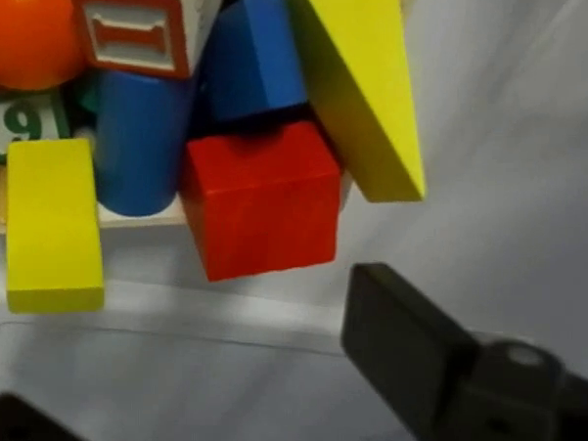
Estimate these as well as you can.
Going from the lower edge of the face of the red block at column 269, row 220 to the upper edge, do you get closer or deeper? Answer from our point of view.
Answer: closer
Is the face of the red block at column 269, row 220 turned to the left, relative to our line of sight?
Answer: no
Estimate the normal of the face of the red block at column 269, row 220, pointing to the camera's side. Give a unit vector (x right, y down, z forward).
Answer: x=0.29, y=0.64, z=-0.71
